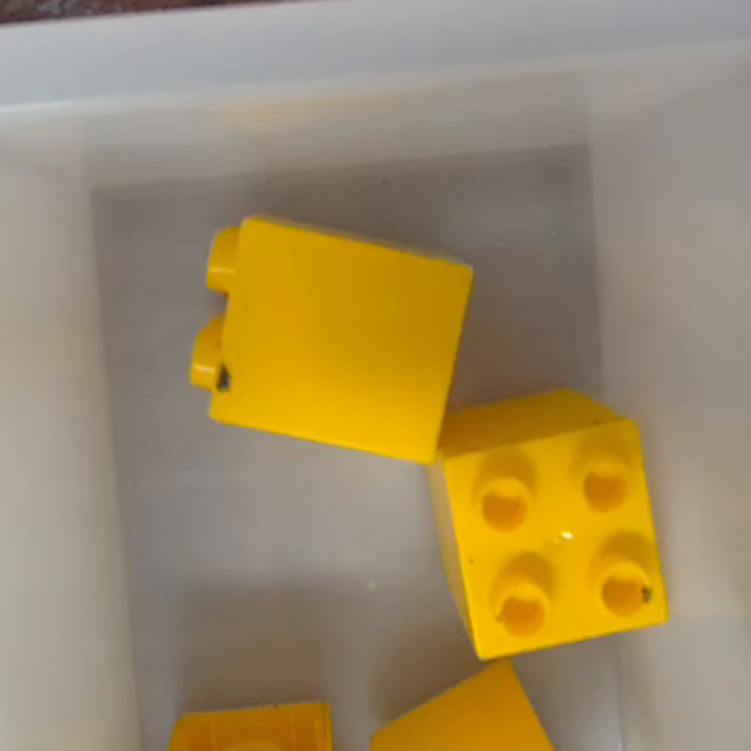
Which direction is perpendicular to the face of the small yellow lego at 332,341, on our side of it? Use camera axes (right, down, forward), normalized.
x=0.06, y=0.11, z=-0.99
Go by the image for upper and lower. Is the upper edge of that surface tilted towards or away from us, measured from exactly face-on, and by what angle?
4° towards
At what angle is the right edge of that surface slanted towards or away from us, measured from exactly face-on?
1° away
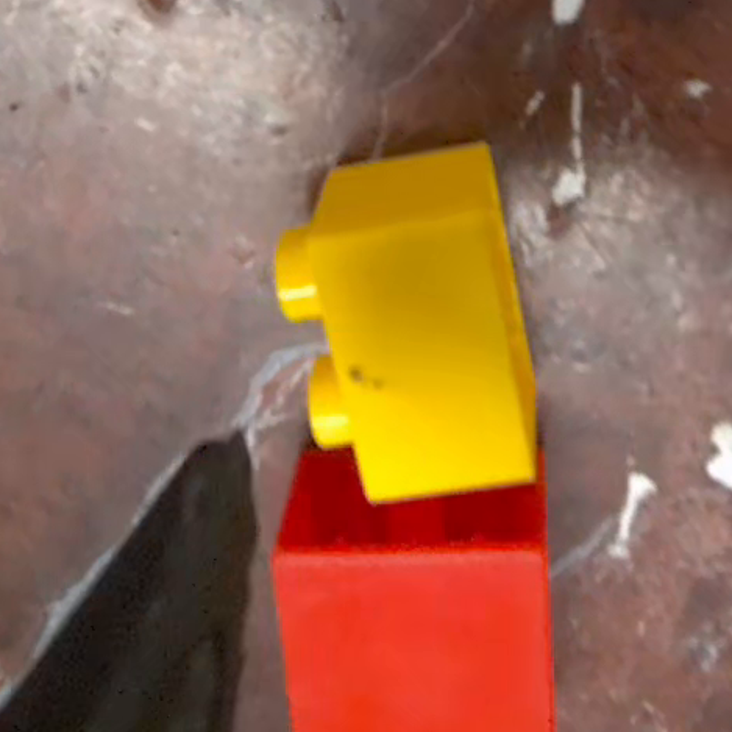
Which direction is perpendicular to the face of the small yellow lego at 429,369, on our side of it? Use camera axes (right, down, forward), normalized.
x=-0.15, y=0.61, z=-0.78
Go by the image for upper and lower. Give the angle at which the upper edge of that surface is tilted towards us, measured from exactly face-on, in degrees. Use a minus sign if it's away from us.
38
